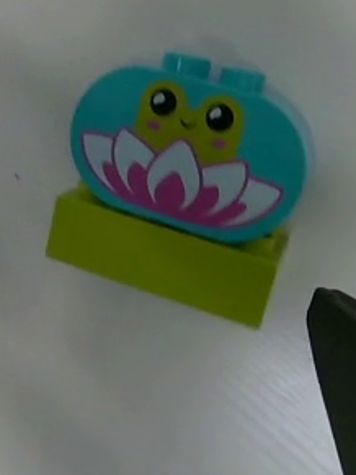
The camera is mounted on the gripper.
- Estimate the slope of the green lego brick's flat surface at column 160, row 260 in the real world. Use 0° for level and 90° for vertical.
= 0 degrees
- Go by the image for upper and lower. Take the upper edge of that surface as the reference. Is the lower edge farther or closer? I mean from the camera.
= Farther
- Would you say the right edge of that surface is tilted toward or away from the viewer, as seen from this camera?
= Toward the viewer
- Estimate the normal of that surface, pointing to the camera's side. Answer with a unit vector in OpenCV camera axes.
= x=-0.25, y=0.24, z=-0.94
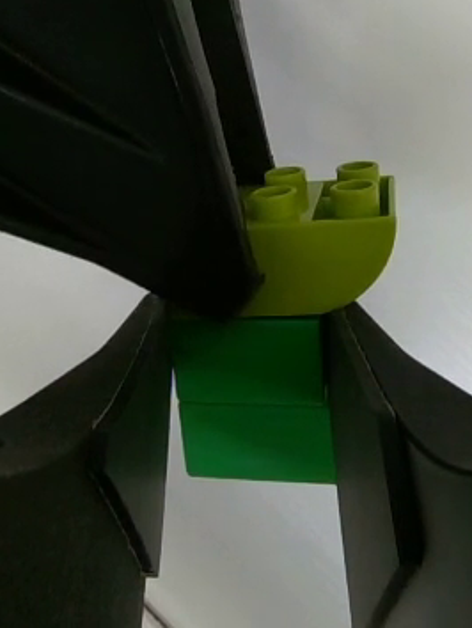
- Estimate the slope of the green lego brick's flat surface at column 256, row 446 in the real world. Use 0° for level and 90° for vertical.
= 17 degrees
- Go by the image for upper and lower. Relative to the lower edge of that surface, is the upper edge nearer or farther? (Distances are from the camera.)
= Nearer
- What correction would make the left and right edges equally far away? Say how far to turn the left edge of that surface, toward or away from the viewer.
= Turn it toward the viewer by 11 degrees
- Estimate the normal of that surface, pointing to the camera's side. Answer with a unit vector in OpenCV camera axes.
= x=-0.18, y=0.45, z=-0.87
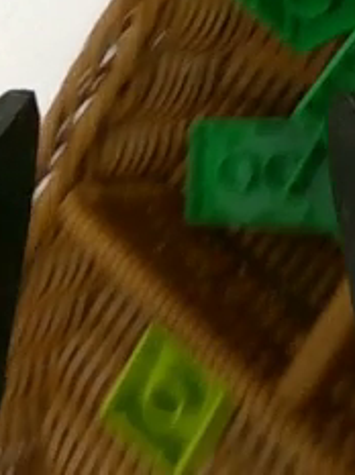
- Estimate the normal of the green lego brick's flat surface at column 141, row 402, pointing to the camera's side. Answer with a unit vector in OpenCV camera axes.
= x=-0.48, y=0.04, z=-0.88
